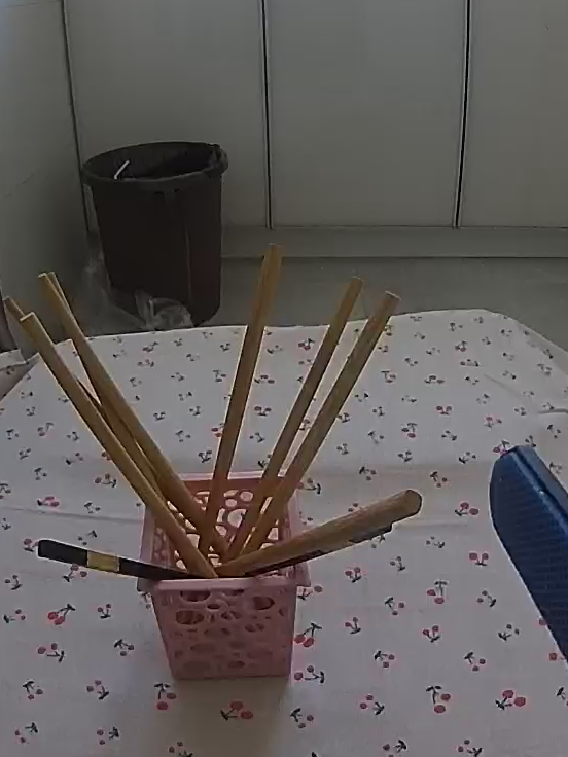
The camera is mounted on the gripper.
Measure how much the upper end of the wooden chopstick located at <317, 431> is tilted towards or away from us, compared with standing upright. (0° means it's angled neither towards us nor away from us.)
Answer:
23° away.
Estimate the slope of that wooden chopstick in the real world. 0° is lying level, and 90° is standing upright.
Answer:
55°.
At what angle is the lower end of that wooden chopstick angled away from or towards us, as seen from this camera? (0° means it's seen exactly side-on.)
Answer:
17° away.
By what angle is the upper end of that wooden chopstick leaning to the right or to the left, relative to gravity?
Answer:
29° right.
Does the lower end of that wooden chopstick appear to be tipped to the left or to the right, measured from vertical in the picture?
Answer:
Left.
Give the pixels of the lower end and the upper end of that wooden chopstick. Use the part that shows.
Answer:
<235, 564> and <393, 294>
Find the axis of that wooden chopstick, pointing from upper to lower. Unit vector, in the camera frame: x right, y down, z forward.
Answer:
x=-0.47, y=0.85, z=0.24
